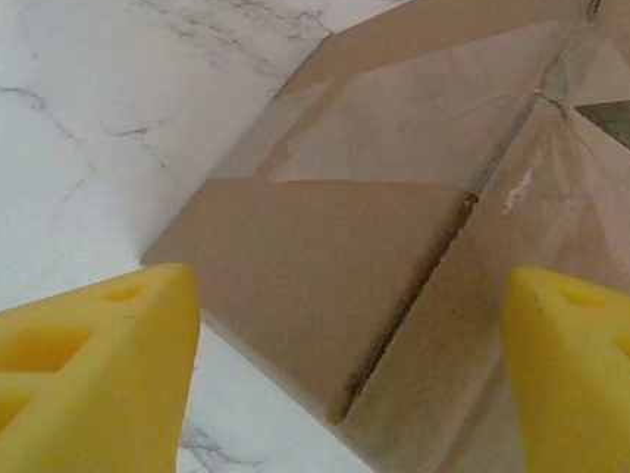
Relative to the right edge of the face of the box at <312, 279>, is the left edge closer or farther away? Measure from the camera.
Farther away
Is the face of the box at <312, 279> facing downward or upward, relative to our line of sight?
Up
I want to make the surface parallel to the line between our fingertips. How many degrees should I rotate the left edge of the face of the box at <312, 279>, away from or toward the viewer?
Turn it 43° toward the viewer
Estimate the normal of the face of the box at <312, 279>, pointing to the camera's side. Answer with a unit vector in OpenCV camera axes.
x=-0.70, y=-0.58, z=-0.41
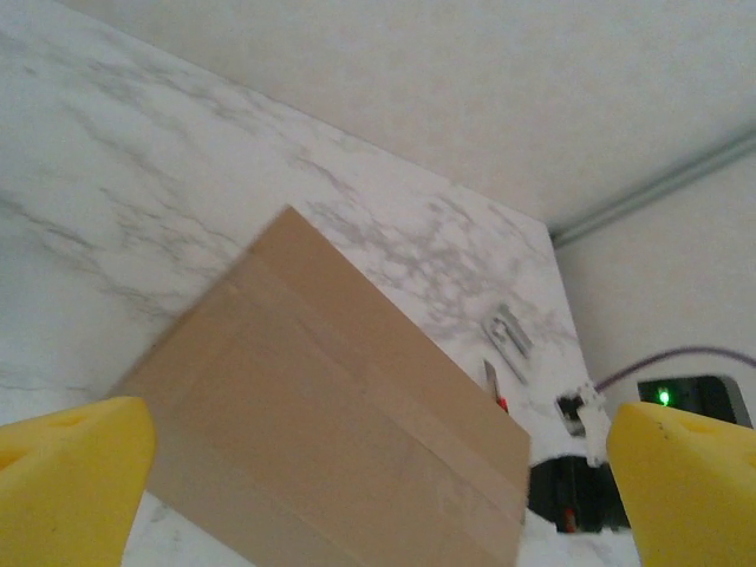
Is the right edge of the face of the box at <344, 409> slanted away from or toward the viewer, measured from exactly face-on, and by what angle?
33° away
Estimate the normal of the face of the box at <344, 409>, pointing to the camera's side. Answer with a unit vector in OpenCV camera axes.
x=0.59, y=-0.36, z=-0.72
